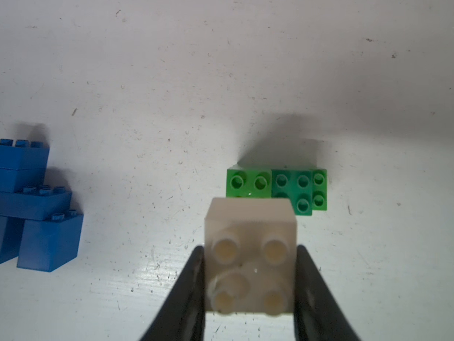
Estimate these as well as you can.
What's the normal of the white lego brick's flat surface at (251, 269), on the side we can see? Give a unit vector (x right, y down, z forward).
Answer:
(-0.06, 0.12, -0.99)
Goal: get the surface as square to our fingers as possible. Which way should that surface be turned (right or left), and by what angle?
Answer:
Turn it left by 2°.
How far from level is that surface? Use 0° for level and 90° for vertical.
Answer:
5°.
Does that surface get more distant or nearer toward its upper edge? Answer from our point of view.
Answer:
Nearer.
